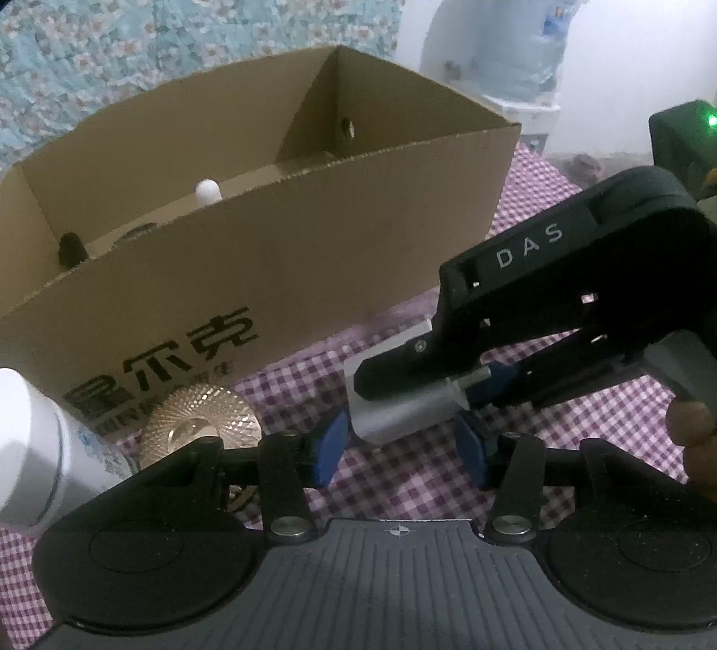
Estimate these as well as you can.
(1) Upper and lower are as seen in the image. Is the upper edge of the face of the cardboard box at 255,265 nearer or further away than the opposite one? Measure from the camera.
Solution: Nearer
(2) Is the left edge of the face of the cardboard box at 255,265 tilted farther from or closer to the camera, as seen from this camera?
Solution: Closer
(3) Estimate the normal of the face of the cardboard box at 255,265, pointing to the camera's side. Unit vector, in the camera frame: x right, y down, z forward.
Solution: [0.50, 0.70, -0.51]
